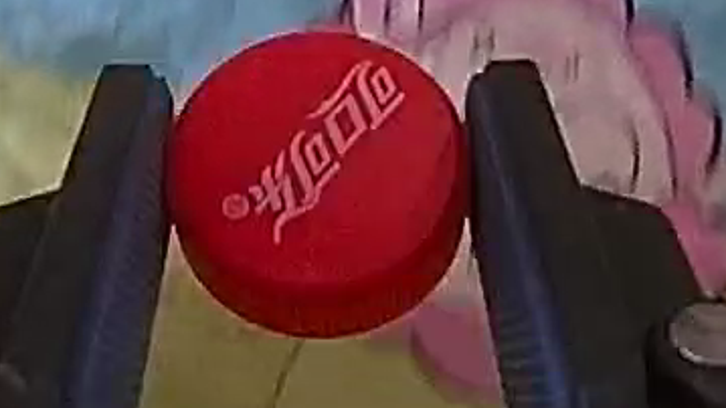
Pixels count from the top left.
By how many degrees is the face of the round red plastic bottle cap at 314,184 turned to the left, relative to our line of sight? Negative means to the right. 0
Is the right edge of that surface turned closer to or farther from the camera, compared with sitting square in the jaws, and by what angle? 0 degrees
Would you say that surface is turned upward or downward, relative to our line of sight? upward
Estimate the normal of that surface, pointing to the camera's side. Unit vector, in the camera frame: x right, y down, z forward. (0.04, -0.38, -0.92)
